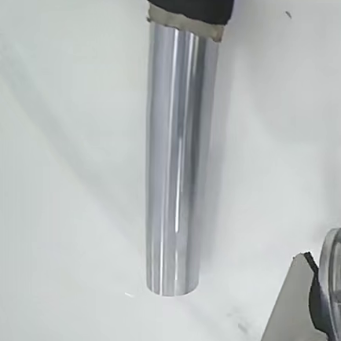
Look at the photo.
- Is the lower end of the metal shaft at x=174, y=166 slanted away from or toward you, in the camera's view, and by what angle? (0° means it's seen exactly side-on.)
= Away by 29°.
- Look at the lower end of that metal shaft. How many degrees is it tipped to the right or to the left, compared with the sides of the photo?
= Left by 3°.
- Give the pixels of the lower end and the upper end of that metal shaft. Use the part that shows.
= x=170, y=295 and x=183, y=30
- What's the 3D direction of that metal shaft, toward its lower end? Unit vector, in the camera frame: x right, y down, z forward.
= [-0.06, 0.88, 0.46]
